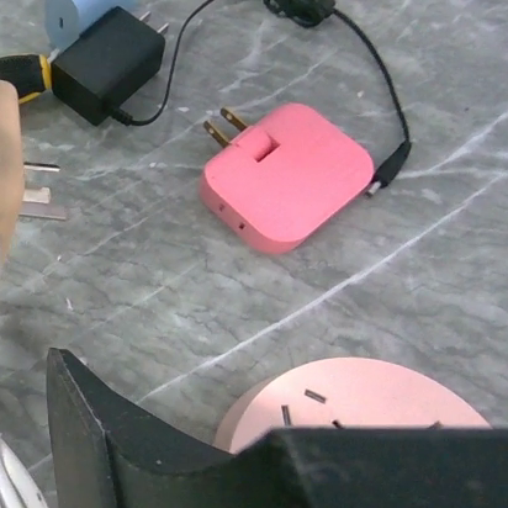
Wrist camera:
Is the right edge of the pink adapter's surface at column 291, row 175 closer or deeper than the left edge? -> Deeper
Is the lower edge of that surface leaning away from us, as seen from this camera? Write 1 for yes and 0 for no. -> 0
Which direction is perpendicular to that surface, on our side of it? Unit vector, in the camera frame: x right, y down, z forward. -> x=0.25, y=-0.37, z=-0.89
